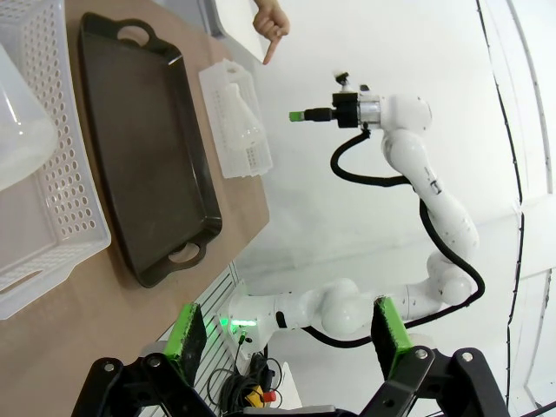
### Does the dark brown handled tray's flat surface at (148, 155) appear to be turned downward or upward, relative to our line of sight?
Up.

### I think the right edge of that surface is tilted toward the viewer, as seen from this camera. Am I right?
No.

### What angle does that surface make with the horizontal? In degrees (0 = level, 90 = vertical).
0 degrees.

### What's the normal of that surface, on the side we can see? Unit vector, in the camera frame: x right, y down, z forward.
[0.95, -0.18, -0.26]

